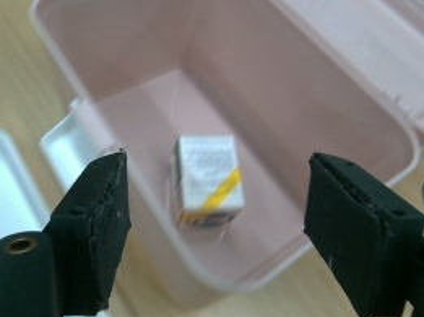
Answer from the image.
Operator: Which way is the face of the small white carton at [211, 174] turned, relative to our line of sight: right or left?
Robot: Right.
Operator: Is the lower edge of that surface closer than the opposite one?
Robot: Yes.
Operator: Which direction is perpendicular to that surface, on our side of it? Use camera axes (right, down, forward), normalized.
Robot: [0.17, -0.43, -0.88]
